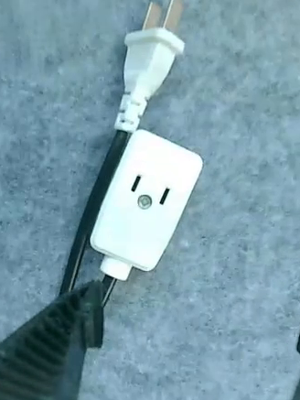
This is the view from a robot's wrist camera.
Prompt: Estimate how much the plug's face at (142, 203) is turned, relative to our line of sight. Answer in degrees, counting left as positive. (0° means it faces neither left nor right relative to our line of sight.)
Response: -3

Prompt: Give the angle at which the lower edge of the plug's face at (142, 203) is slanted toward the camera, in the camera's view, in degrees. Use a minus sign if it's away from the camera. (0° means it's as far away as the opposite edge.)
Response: -2

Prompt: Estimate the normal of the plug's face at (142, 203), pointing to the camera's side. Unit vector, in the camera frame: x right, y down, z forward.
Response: [0.07, 0.02, -1.00]

